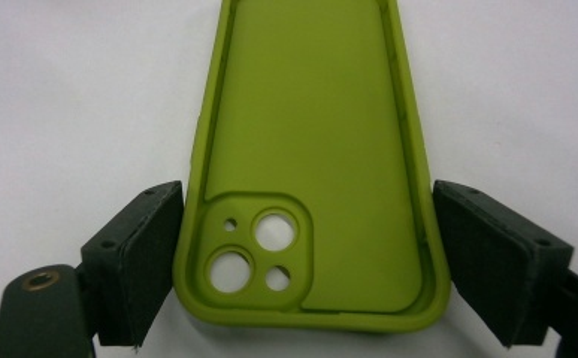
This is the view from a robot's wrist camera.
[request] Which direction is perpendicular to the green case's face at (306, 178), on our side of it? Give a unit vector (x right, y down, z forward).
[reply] [0.02, -0.43, -0.90]
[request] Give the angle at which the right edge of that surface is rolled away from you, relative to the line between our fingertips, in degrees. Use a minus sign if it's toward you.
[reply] -1
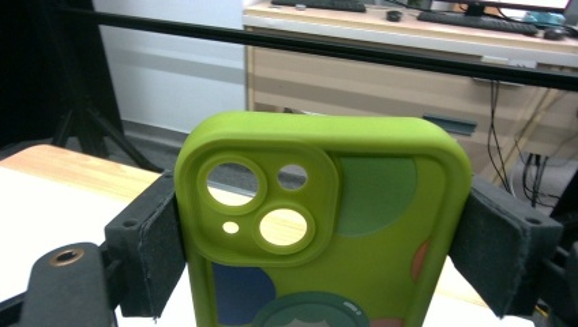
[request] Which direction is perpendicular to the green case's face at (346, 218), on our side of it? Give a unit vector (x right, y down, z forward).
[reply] [-0.01, 0.38, -0.93]
